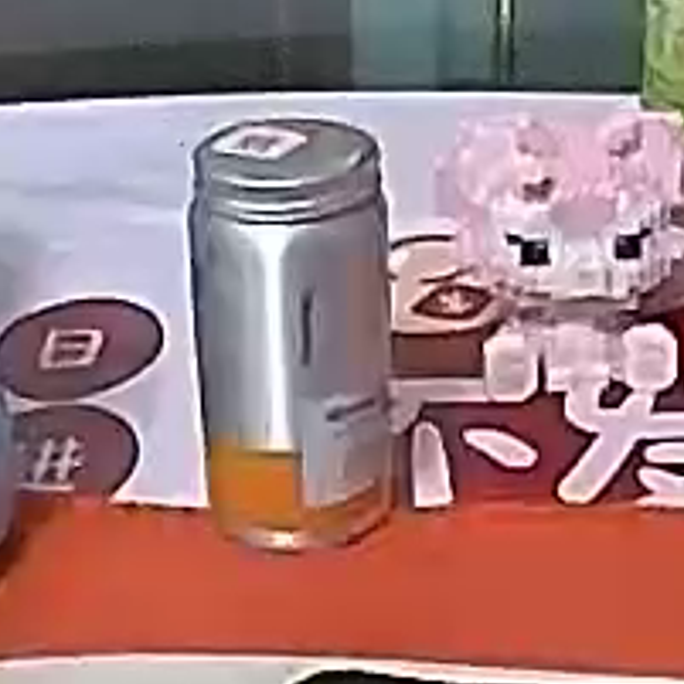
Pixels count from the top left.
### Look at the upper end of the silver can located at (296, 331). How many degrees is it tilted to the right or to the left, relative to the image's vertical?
3° left

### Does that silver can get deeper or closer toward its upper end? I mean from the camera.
closer

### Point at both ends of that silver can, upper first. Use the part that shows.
(283, 117) and (309, 546)

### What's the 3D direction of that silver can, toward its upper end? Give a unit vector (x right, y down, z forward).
[-0.05, -0.92, -0.40]

